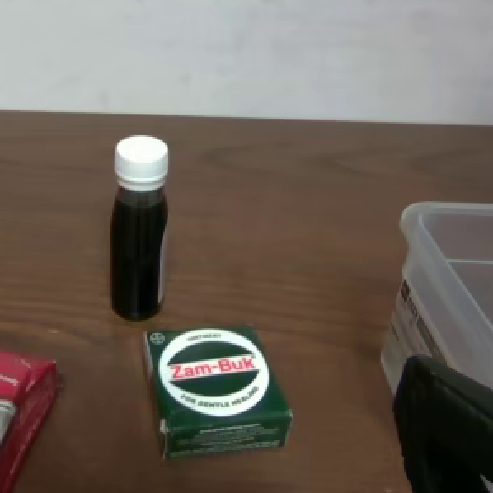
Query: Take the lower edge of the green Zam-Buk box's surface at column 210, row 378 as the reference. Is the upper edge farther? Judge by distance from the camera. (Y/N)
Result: Y
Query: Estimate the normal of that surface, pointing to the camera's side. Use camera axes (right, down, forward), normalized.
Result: x=0.10, y=-0.78, z=-0.62
